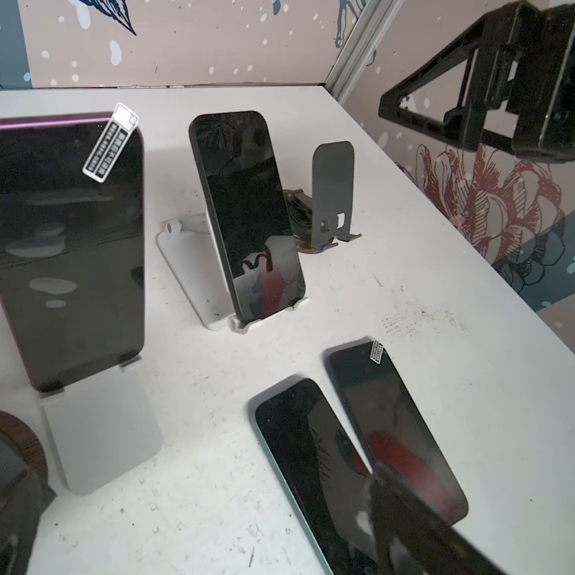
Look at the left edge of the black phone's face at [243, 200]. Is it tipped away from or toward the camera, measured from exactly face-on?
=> toward the camera
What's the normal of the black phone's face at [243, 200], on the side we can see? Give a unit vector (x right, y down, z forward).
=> (0.69, 0.00, -0.72)
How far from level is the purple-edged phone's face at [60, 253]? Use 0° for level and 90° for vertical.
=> 73 degrees
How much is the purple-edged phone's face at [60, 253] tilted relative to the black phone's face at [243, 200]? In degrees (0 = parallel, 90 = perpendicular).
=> 39 degrees
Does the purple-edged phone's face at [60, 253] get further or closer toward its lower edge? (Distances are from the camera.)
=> further
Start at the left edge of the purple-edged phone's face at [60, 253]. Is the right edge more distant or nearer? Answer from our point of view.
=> more distant
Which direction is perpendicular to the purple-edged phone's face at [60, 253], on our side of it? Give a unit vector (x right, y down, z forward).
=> (0.65, 0.60, -0.45)
